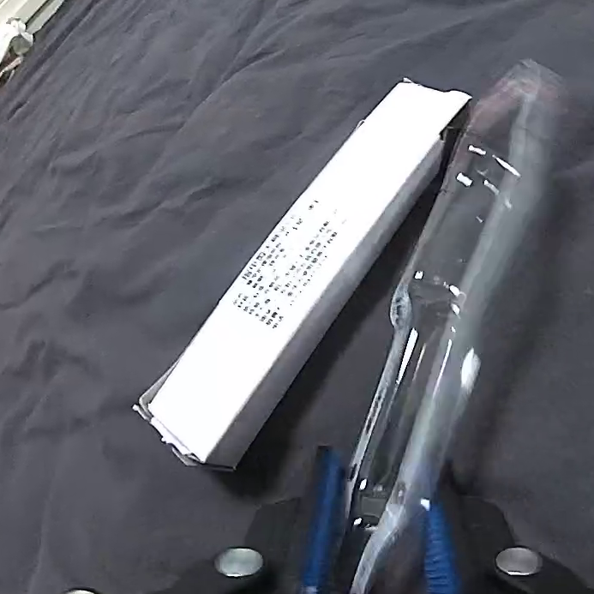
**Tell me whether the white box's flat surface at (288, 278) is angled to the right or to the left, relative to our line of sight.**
Left

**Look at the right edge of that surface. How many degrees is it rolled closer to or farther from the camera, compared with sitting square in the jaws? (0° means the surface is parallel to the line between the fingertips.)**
Closer by 23°

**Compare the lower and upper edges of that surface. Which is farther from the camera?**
Upper

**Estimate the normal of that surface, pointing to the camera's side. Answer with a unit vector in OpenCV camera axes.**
(-0.49, -0.48, -0.73)

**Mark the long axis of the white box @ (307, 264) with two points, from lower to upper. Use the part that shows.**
(180, 459) and (443, 76)

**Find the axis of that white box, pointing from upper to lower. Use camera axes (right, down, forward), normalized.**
(-0.55, 0.82, -0.16)

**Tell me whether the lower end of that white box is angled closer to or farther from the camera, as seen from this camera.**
Closer

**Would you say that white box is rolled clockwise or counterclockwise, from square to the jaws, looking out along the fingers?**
CW

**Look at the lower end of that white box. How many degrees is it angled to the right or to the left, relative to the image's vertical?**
Left by 35°

